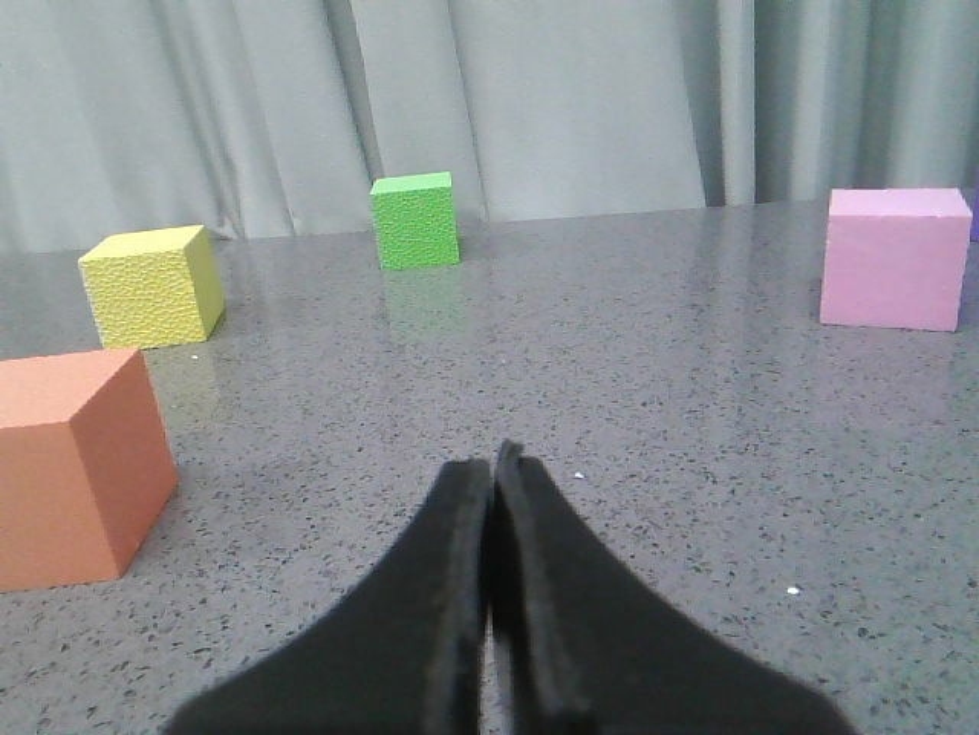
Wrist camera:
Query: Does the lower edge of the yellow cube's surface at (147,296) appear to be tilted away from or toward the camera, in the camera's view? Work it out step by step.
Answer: Normal (right, down, forward): [0.16, 0.42, -0.89]
Result: Away
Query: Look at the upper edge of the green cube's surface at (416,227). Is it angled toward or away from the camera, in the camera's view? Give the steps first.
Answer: Normal (right, down, forward): [0.08, 0.43, -0.90]
Result: Toward
